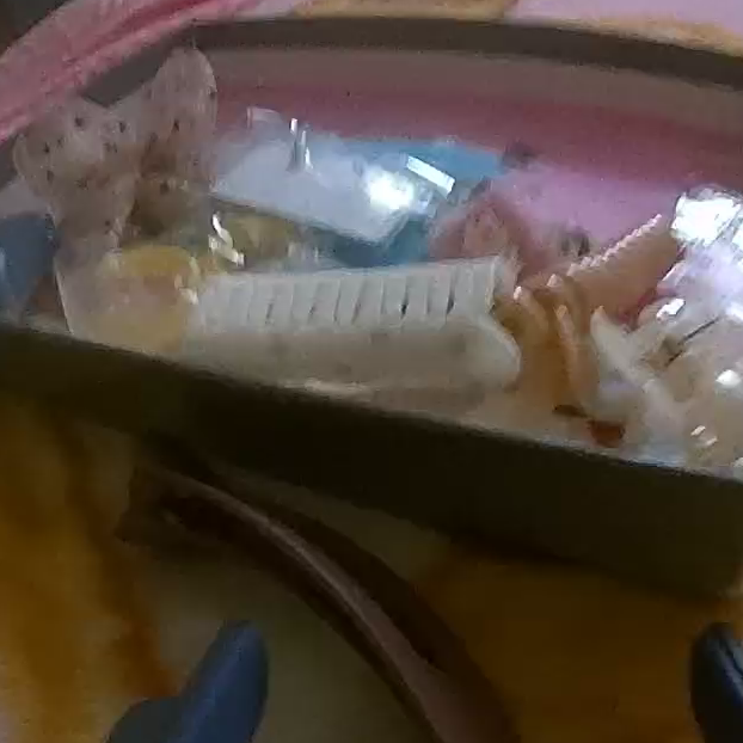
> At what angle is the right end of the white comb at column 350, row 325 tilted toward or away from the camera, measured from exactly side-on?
Toward the camera by 15°
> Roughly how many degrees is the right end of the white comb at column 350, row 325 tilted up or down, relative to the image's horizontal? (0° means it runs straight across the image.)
Down by 2°
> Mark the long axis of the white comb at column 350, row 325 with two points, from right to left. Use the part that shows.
column 521, row 334 and column 179, row 321
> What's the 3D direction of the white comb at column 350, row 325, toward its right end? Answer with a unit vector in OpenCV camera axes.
(0.97, 0.06, -0.22)
